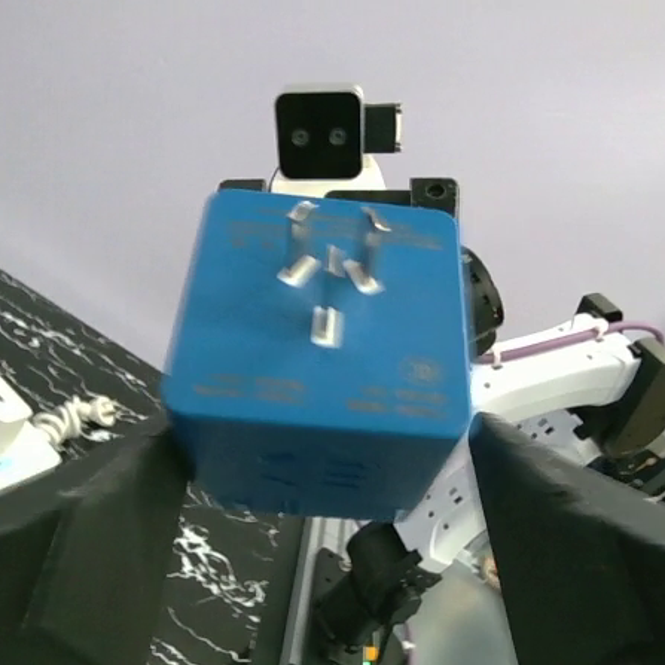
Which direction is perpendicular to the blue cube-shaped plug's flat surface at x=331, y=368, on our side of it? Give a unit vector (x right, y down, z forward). [0.08, -0.53, -0.85]
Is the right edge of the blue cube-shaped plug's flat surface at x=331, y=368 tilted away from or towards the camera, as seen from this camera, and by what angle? away by 5 degrees
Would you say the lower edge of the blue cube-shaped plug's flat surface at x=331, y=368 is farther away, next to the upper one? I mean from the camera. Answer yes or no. no
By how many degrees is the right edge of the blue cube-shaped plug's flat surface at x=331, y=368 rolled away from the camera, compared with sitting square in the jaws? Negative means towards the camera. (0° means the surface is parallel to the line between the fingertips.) 5
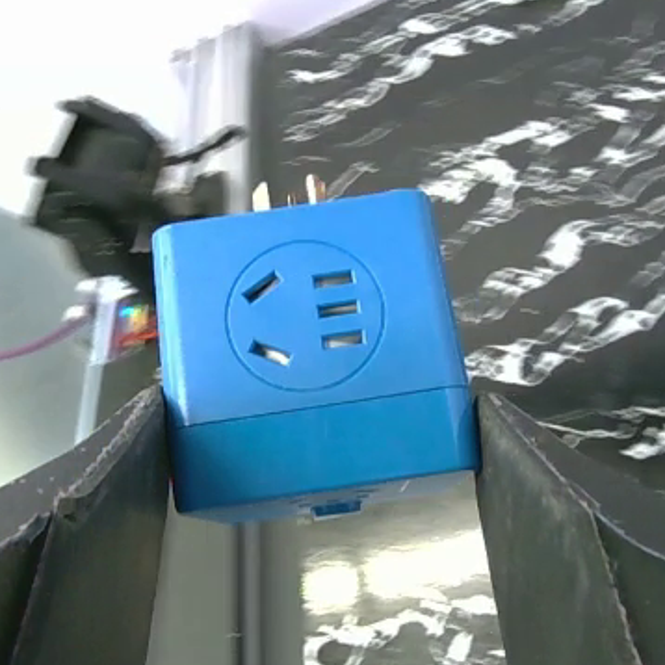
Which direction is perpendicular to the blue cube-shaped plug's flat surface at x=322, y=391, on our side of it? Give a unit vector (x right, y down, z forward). [-0.02, -0.29, -0.96]
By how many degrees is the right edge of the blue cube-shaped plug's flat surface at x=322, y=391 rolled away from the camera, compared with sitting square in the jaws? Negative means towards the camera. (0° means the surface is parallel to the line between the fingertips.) -1
